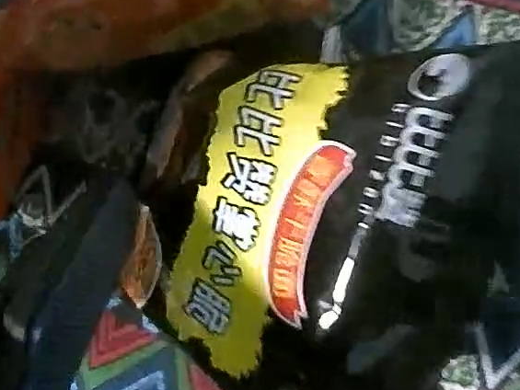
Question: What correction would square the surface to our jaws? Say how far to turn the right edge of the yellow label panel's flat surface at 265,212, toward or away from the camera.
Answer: Turn it away from the camera by 38°.

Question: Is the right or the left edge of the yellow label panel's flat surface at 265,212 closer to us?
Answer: Right.

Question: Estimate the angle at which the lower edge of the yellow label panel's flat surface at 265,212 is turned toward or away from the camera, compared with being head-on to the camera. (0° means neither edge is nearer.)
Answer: Toward by 3°.

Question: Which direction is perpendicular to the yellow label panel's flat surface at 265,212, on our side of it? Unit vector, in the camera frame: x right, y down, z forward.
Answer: [-0.67, -0.07, -0.74]

